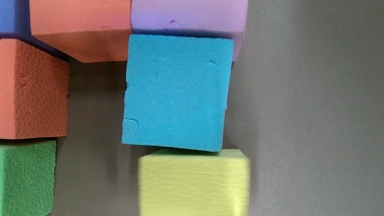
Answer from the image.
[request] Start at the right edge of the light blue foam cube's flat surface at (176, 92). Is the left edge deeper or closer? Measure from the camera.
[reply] Deeper.
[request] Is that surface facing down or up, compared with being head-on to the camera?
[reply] Up.
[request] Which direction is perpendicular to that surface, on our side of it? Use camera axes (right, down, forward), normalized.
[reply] x=-0.08, y=-0.11, z=-0.99
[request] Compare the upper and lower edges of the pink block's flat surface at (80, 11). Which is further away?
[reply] The upper edge.
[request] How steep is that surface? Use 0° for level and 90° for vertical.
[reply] 1°.
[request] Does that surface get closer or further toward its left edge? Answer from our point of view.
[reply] Further.
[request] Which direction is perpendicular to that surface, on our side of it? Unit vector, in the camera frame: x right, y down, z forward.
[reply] x=-0.09, y=-0.09, z=-0.99
